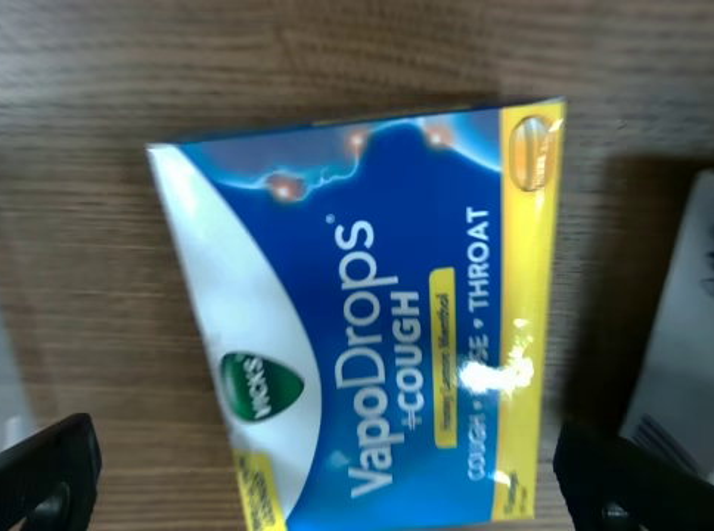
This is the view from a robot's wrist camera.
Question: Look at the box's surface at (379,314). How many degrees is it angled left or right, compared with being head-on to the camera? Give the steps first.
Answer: Normal (right, down, forward): x=0.05, y=0.35, z=-0.94
Result: 6 degrees right

